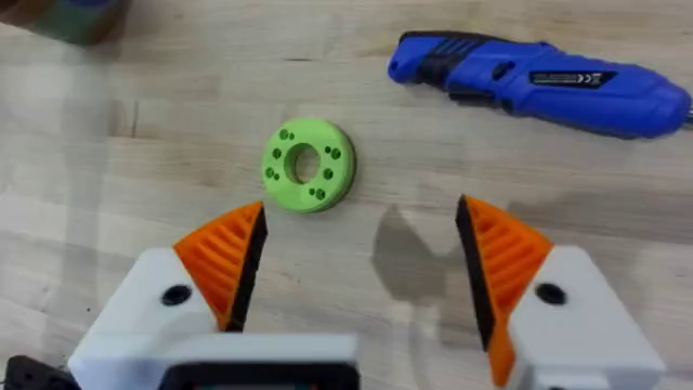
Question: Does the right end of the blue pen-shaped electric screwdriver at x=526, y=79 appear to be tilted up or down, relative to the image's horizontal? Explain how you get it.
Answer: Ends: right x=692, y=119; left x=393, y=47
Result: down

